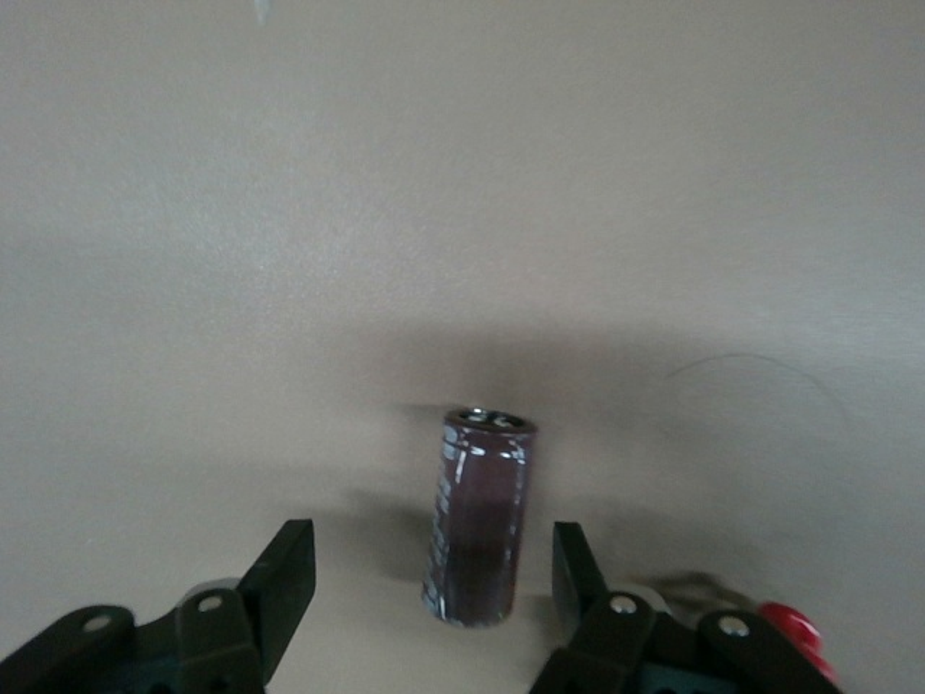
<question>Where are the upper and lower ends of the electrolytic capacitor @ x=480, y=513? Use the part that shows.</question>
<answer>x=492, y=410 and x=467, y=627</answer>
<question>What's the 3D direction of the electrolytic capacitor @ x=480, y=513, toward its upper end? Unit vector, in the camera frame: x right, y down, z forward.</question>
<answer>[0.11, -0.99, -0.07]</answer>
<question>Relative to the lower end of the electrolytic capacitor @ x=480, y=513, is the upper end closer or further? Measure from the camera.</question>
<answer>Closer.</answer>
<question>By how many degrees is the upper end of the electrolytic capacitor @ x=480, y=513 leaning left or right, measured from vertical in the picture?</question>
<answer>Right by 7 degrees.</answer>
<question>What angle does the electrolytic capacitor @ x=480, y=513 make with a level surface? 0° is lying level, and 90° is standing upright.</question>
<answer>1 degree.</answer>
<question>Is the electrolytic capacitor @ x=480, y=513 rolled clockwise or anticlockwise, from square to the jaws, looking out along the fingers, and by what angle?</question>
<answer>Clockwise by 7 degrees.</answer>
